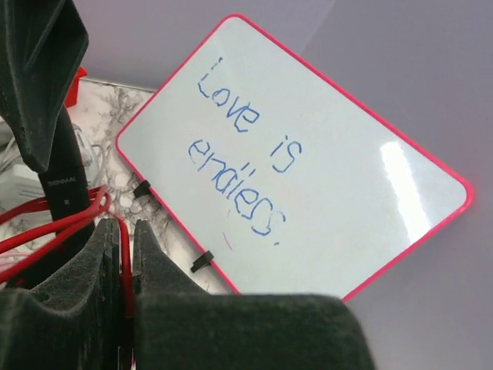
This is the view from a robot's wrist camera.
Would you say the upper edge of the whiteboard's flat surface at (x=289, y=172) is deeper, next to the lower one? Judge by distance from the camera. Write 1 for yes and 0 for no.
1
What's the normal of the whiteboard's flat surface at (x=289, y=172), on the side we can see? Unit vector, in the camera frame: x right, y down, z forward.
(-0.18, -0.13, -0.97)
